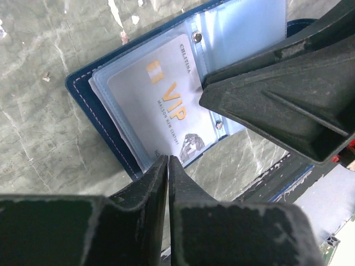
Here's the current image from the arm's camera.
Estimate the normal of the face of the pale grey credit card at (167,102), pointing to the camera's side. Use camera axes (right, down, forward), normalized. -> [0.53, 0.37, -0.76]
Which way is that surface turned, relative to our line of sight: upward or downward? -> Down
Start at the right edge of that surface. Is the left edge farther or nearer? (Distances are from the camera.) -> Nearer
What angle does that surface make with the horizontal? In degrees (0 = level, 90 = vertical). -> 1°
